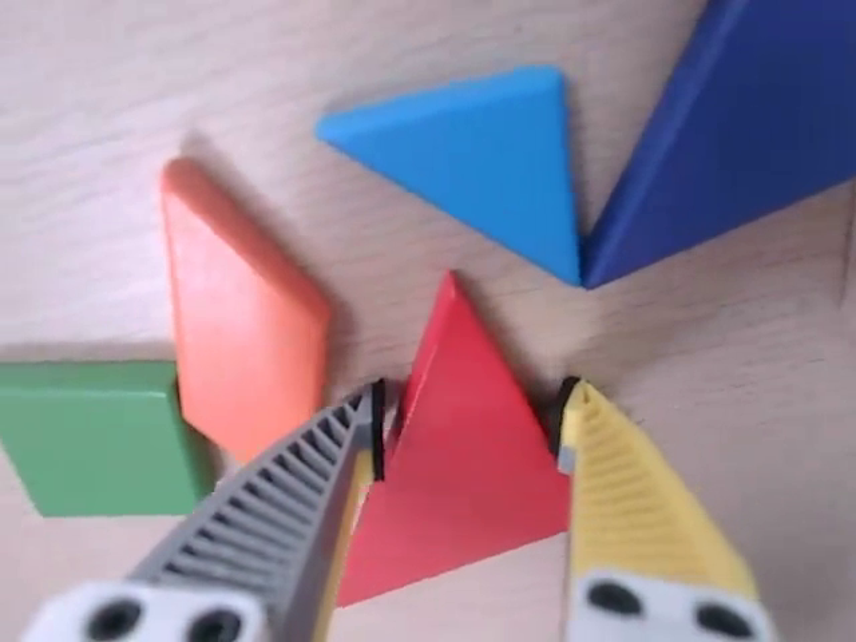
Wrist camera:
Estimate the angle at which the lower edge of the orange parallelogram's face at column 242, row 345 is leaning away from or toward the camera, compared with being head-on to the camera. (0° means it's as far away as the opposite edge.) 39 degrees away
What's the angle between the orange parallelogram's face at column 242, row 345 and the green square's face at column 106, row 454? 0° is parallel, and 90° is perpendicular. 2 degrees
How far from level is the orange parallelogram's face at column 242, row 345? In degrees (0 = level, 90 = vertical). 2 degrees
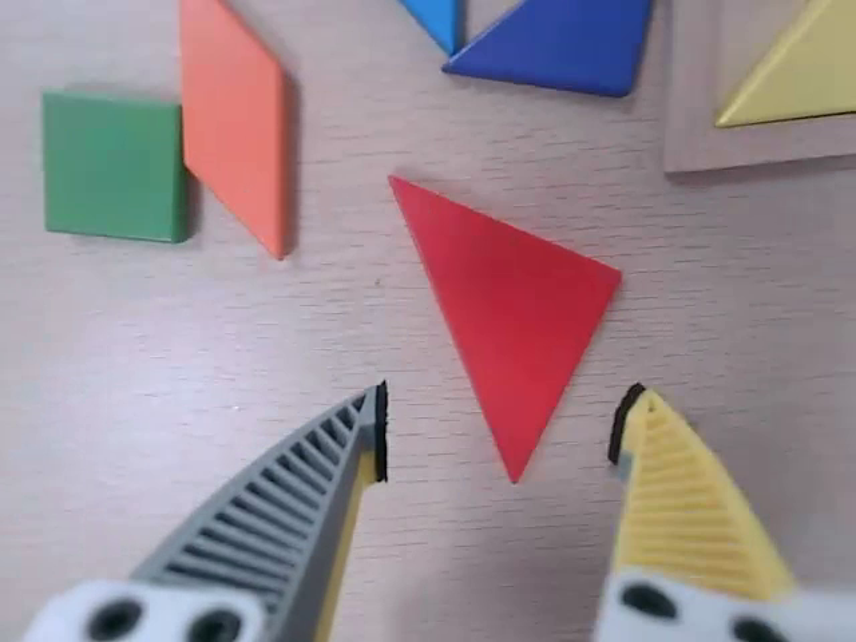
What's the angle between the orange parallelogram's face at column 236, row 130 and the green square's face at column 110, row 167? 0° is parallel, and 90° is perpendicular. 4 degrees
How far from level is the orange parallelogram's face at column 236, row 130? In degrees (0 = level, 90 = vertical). 4 degrees
